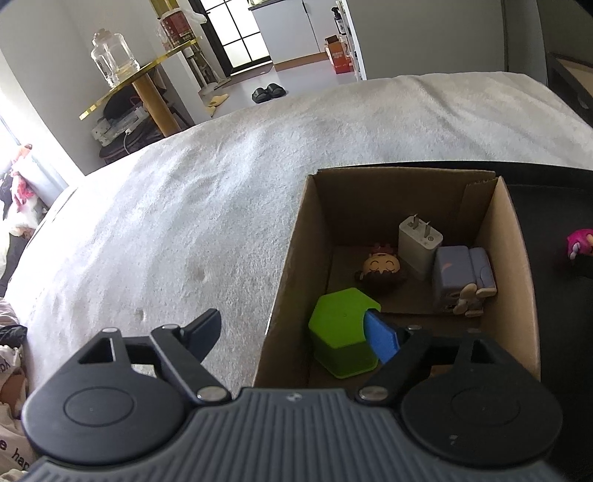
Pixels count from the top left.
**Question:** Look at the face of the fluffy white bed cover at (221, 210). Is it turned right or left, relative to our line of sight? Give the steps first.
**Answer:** Normal (right, down, forward): (-0.30, -0.63, -0.72)
Result: left

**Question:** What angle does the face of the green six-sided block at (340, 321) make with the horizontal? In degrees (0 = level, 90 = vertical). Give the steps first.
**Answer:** Normal (right, down, forward): (-0.20, -0.73, -0.65)
Up: (-0.29, -0.62, -0.73)
Result: 9°

